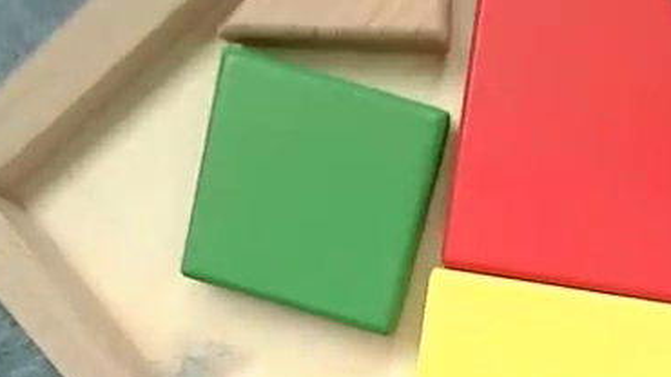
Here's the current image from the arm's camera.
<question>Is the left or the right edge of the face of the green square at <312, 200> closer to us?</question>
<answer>Right</answer>
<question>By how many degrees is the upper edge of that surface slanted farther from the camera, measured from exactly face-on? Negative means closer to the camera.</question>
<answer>3</answer>
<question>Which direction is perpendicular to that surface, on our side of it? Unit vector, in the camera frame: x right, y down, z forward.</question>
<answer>(-0.22, -0.06, -0.97)</answer>
